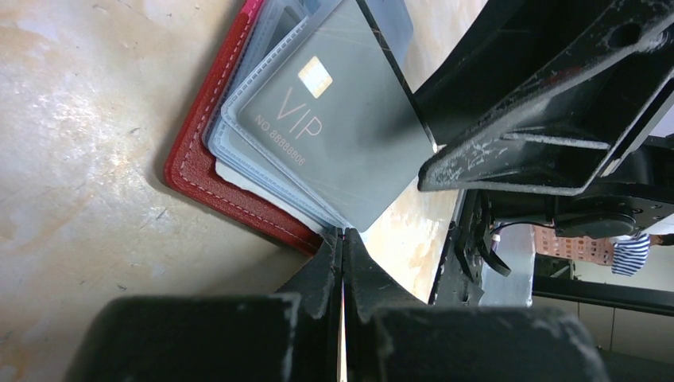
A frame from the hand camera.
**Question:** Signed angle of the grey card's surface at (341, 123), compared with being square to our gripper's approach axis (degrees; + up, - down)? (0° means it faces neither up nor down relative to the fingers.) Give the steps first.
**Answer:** Normal (right, down, forward): (0.60, 0.43, -0.68)
Fingers: (0.01, -0.76, 0.65)
Result: 17

